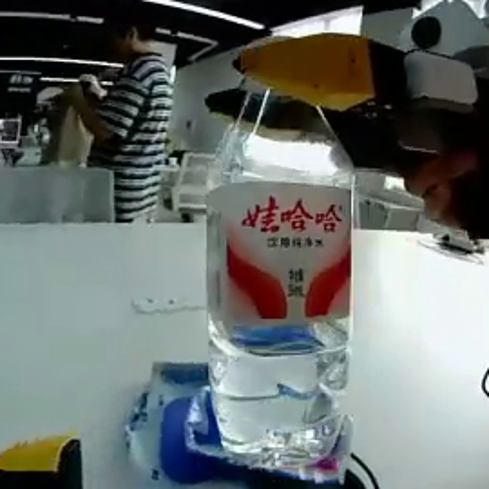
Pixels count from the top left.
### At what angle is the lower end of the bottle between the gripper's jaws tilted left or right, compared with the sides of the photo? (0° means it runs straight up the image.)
2° left

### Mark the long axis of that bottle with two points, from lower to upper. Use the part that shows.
(275, 468) and (287, 93)

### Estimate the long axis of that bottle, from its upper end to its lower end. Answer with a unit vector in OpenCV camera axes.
[-0.03, 1.00, -0.03]

